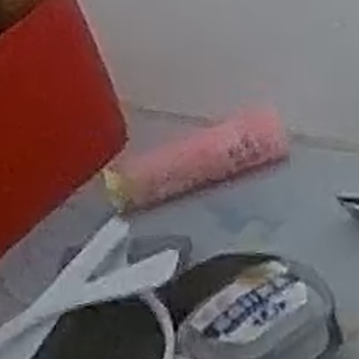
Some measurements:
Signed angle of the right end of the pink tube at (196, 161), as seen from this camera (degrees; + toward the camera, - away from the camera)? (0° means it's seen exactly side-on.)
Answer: 4
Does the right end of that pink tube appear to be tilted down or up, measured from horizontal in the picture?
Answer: Up
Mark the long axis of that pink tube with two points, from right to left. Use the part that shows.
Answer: (284, 129) and (108, 196)
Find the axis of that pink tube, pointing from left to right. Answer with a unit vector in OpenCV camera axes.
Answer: [0.93, -0.35, -0.09]
